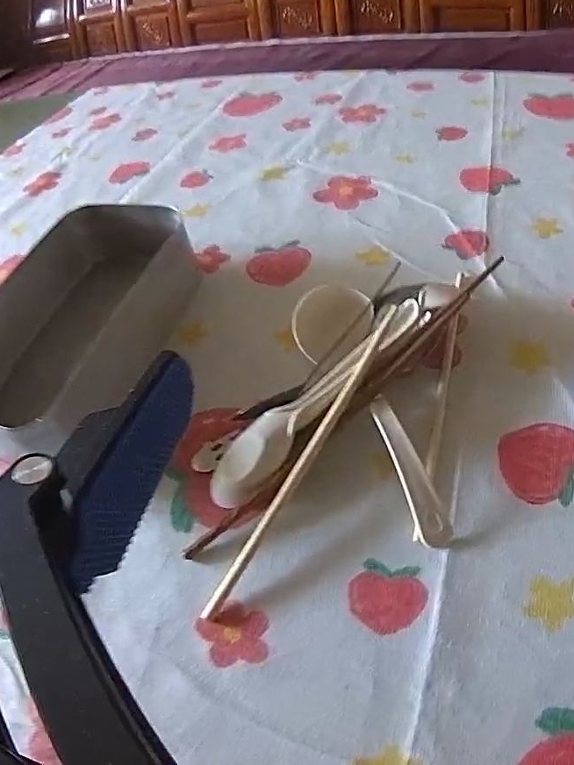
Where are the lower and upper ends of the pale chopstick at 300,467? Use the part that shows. 203,619 and 395,309
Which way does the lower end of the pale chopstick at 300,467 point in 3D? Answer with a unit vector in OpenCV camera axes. (-0.53, 0.81, -0.25)
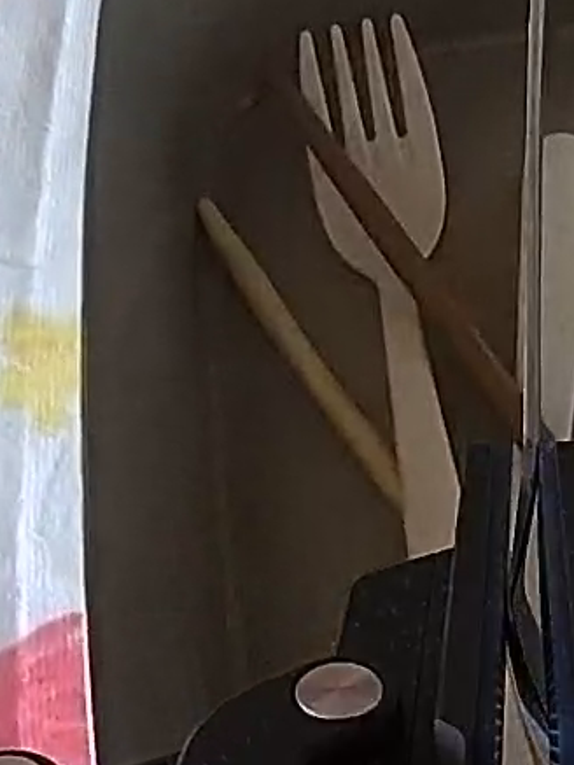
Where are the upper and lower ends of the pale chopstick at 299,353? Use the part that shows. 197,200 and 406,503
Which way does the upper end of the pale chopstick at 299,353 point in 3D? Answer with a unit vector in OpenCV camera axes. (-0.50, -0.74, 0.44)
